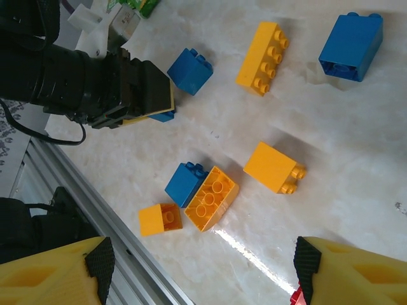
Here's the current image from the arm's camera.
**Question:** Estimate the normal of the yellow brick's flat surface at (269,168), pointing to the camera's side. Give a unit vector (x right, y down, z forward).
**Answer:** x=-0.58, y=-0.16, z=-0.80

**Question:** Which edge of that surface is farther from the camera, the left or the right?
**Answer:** The left edge.

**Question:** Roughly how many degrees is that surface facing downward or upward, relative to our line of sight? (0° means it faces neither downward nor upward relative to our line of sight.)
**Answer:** 6 degrees upward.

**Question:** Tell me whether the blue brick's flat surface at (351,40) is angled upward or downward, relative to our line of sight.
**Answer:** Upward.

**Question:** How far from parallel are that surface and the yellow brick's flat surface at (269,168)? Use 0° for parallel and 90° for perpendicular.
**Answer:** 1 degree.

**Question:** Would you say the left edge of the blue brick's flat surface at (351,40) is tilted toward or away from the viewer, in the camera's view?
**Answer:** Away from the viewer.

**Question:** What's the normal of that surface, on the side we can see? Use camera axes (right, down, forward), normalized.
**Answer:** x=-0.57, y=-0.15, z=-0.81

